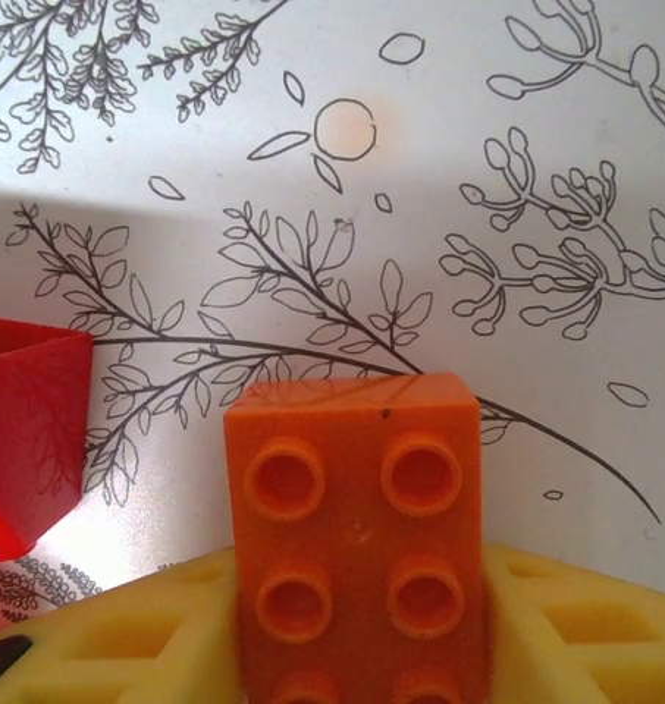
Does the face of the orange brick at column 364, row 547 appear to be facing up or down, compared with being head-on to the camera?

Down

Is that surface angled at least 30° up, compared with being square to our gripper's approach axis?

No

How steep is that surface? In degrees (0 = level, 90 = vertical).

2°

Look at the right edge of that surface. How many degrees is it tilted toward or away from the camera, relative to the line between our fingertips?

0°

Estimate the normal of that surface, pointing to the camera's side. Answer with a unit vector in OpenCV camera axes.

x=-0.04, y=0.13, z=-0.99

